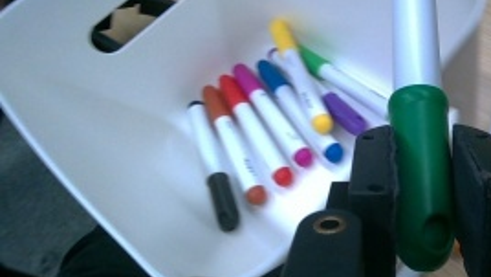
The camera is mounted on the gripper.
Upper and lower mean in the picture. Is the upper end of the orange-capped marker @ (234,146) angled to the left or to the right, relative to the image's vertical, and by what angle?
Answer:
To the left by 25 deg
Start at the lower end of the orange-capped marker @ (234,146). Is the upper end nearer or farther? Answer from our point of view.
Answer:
Farther
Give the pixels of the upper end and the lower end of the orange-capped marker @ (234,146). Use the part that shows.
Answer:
(206,86) and (261,203)
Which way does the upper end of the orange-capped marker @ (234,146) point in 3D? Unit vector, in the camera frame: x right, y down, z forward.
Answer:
x=-0.32, y=-0.68, z=0.66
